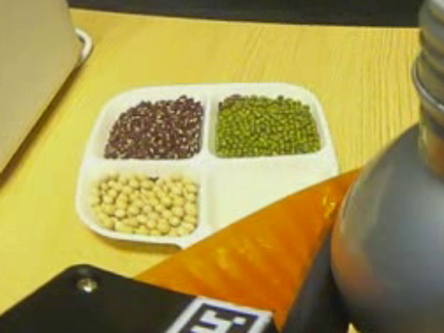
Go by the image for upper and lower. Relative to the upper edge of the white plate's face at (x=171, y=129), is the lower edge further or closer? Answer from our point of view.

closer

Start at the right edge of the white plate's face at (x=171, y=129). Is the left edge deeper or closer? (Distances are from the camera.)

deeper

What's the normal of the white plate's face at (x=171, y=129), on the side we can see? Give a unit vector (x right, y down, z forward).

(-0.16, -0.72, -0.68)

